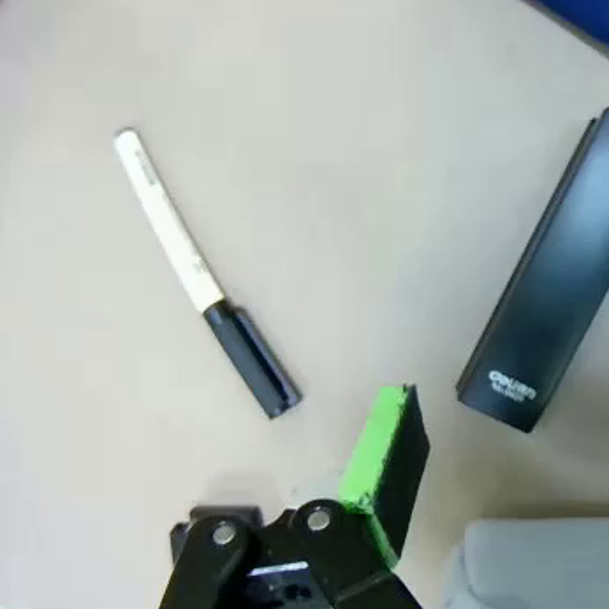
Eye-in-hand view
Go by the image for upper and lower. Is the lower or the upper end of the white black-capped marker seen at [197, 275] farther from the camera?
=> The upper end
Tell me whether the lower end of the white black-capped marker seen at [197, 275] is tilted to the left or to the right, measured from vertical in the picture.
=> To the right
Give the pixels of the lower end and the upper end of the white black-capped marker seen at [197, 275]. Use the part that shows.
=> [289, 408] and [117, 135]
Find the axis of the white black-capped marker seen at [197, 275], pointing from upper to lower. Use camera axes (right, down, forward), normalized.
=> [0.58, 0.78, -0.22]
